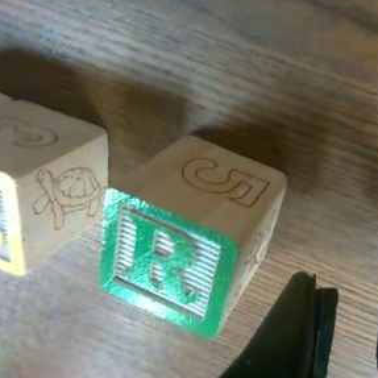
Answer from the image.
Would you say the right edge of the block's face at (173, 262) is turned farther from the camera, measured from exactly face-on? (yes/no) no
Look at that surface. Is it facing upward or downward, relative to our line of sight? down
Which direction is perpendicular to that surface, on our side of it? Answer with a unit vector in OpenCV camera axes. (-0.49, 0.42, -0.76)
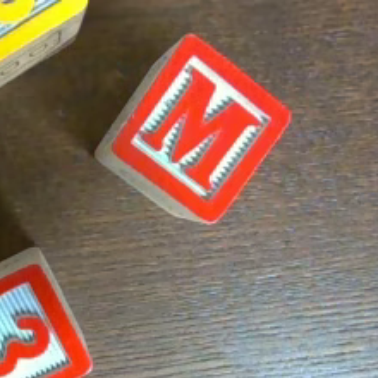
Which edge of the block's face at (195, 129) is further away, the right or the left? the right edge
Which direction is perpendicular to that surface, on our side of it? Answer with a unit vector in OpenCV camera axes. (0.27, 0.01, -0.96)
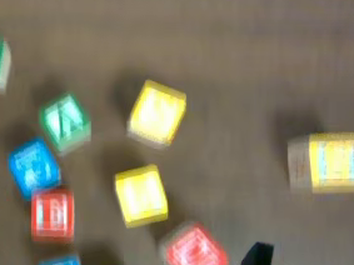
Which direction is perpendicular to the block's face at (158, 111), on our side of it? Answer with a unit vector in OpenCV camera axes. (0.18, -0.11, -0.98)
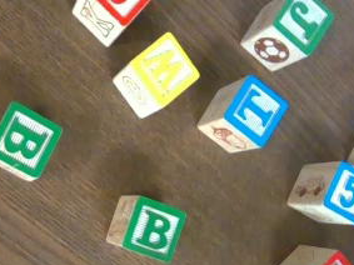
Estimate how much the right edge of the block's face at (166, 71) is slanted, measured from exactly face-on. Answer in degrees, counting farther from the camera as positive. 23
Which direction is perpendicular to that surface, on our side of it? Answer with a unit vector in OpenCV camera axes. (0.40, -0.11, -0.91)
